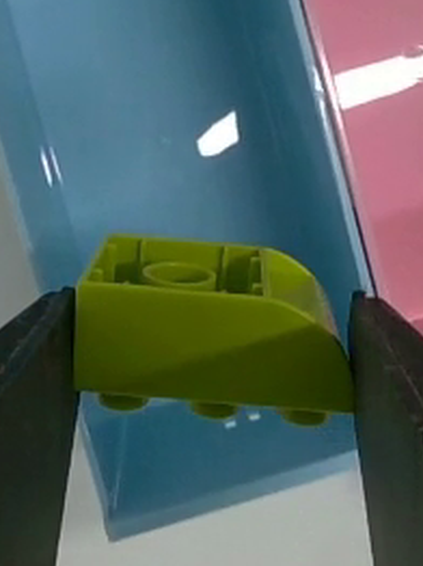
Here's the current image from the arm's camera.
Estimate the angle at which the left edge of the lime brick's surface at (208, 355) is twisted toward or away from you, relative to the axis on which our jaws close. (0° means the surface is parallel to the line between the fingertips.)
Away by 3 deg

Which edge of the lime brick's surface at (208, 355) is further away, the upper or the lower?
Lower

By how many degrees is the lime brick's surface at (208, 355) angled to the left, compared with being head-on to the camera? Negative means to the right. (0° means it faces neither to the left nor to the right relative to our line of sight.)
6

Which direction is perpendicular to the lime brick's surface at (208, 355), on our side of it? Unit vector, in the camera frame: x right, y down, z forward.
x=-0.10, y=0.18, z=-0.98

